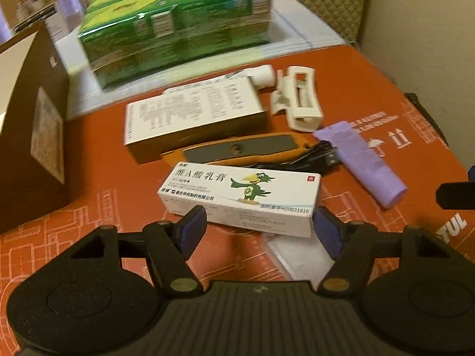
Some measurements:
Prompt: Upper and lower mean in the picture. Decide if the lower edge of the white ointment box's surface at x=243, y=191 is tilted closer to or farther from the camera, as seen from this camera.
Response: Closer to the camera

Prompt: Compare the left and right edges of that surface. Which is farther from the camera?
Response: The left edge

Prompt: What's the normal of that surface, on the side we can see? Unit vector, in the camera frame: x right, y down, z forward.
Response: (-0.27, -0.68, -0.68)

